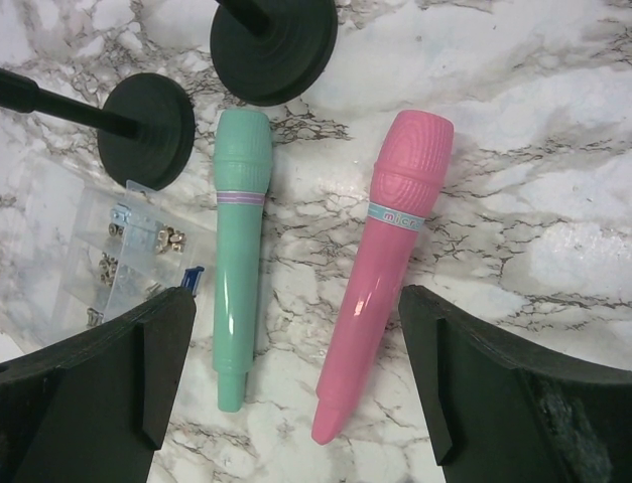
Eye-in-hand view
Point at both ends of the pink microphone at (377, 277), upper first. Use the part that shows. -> (429, 113) and (322, 444)
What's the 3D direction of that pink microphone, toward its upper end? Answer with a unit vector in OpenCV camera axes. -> (0.27, -0.94, -0.20)
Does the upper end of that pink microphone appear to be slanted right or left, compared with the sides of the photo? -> right
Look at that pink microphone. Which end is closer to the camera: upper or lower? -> upper
